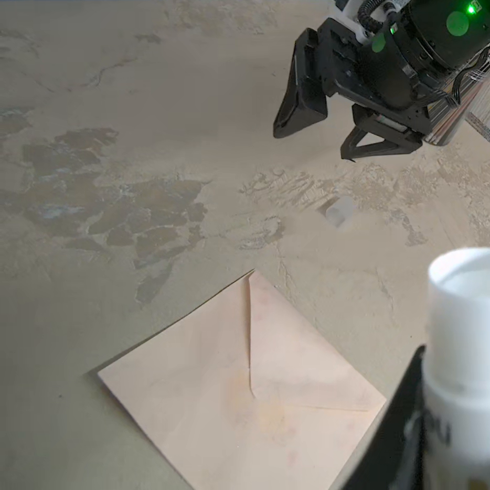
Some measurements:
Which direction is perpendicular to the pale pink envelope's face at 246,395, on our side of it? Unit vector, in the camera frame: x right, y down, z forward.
(0.13, -0.53, -0.84)
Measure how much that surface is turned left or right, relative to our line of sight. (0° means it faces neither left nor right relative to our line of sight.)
7° right
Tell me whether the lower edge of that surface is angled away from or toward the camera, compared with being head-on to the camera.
toward
